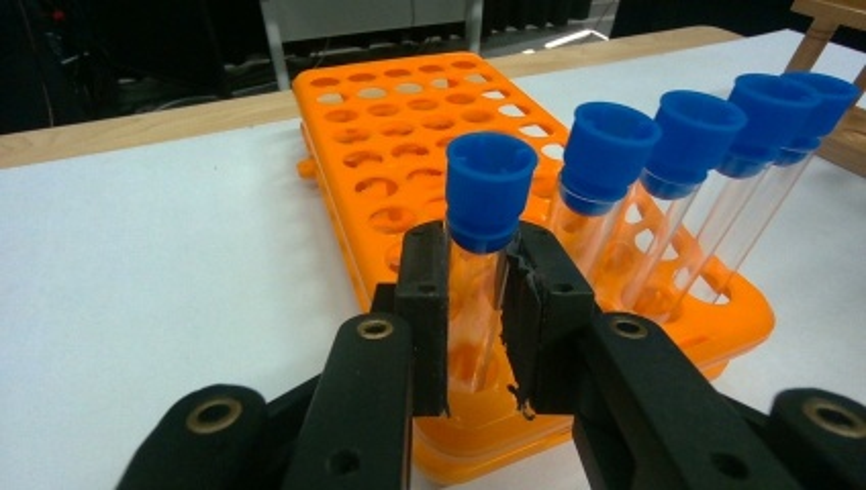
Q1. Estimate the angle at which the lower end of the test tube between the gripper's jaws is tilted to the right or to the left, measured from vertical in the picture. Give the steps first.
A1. Ends: lower (466, 391); upper (490, 133)
Result: left by 5°

